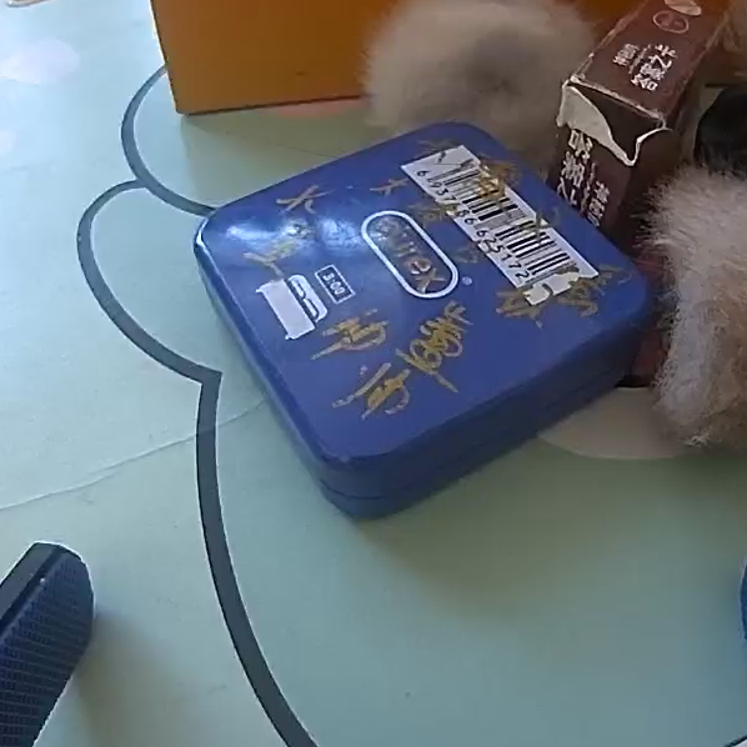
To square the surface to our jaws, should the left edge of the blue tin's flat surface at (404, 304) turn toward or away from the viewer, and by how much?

turn it 2 degrees toward the viewer

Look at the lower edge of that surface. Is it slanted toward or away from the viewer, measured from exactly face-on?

toward the viewer

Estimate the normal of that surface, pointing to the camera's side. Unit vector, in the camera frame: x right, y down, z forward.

(-0.07, -0.55, -0.83)

